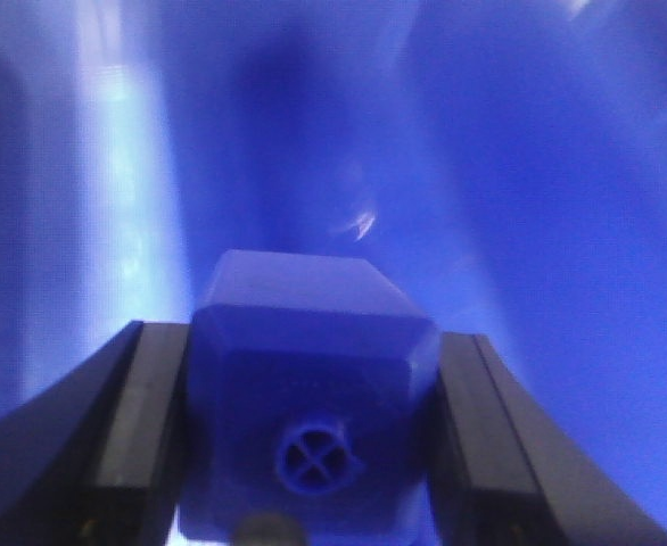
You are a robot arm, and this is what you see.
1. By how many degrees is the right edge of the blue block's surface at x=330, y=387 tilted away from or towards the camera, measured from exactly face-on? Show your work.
Normal (right, down, forward): [0.09, 0.32, -0.94]
Result: 5° away.
